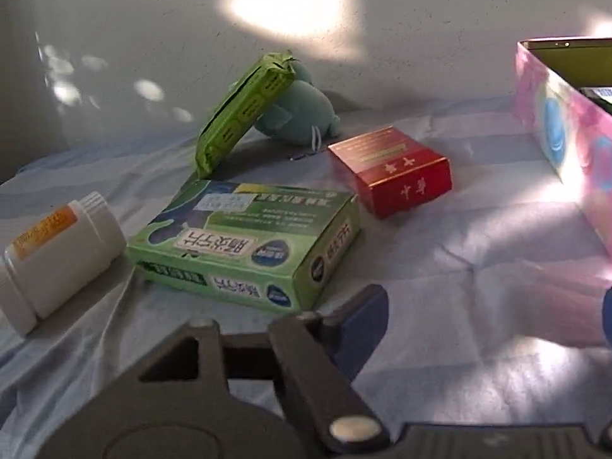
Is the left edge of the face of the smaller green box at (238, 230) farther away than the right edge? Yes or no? Yes
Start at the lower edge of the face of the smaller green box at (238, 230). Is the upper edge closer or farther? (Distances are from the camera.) Farther
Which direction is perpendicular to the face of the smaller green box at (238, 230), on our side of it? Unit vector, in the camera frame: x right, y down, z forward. [-0.21, -0.82, -0.53]
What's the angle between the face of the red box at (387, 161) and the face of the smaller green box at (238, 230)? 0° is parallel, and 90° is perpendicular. 4°
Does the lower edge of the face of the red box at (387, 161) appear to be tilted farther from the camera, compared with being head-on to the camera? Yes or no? No
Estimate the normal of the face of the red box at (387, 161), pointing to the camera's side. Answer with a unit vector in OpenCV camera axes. [-0.27, -0.82, -0.50]
